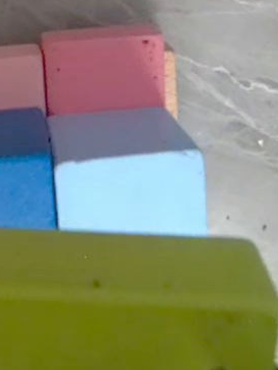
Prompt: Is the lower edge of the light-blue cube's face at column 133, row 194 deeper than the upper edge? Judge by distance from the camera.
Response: Yes.

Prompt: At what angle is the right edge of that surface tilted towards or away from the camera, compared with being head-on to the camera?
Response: 11° away from the camera.

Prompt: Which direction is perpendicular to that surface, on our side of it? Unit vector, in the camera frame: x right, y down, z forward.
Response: x=0.19, y=0.34, z=-0.92

